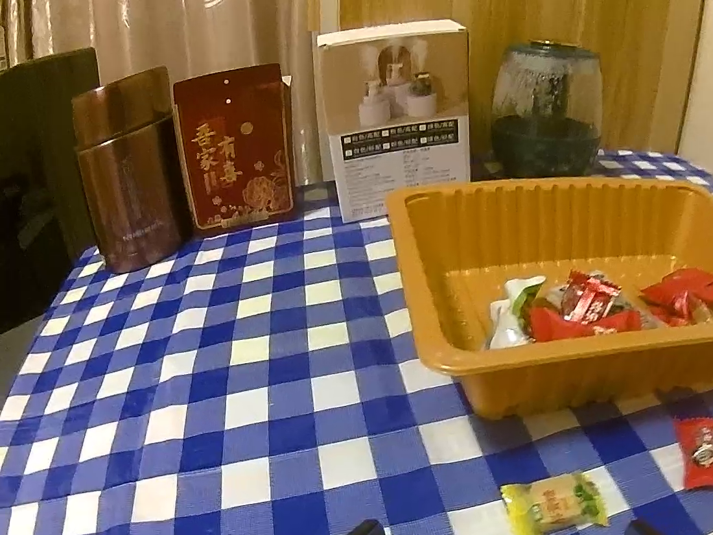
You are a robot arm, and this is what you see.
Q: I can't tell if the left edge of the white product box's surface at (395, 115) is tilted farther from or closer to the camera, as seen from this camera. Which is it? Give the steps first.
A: Normal (right, down, forward): [0.10, 0.48, -0.87]
Result: Closer to the camera
